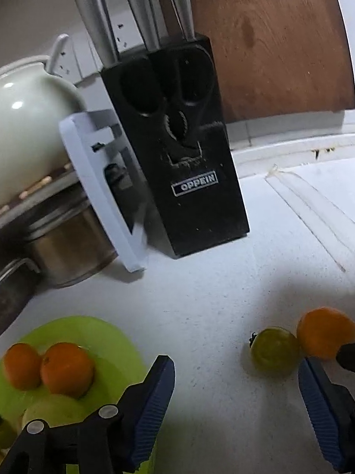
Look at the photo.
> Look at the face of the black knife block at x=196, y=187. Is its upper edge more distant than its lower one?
no
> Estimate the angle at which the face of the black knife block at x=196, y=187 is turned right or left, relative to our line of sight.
4 degrees right
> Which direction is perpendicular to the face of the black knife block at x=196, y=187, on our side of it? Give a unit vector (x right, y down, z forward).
(0.01, 0.34, -0.94)
